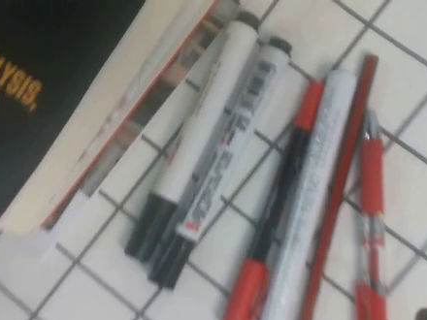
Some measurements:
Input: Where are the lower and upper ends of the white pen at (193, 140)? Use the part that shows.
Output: (135, 257) and (255, 16)
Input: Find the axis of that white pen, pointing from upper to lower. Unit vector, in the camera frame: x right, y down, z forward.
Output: [-0.45, 0.89, -0.07]
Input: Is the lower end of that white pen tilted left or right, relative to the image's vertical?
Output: Left.
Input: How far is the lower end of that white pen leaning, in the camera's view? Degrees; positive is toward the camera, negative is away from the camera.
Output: 5
